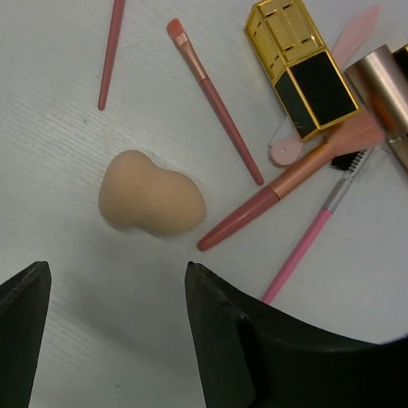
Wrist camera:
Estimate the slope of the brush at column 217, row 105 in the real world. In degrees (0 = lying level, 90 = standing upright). 0°
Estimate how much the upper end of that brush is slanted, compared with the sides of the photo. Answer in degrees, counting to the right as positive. -29
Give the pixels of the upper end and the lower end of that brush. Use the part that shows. column 170, row 22 and column 262, row 184
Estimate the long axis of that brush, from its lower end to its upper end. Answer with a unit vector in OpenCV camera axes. (-0.48, -0.87, -0.07)
